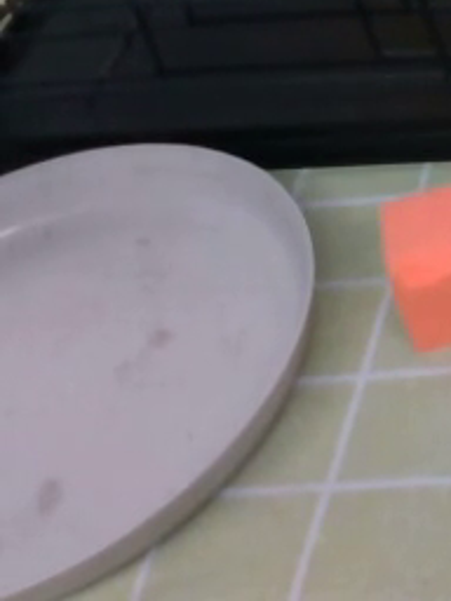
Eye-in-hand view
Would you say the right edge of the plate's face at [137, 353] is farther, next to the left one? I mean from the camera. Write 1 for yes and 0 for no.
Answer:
0
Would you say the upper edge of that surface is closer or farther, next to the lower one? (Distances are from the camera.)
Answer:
farther
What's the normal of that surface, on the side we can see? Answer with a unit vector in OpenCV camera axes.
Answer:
[-0.34, -0.64, -0.69]
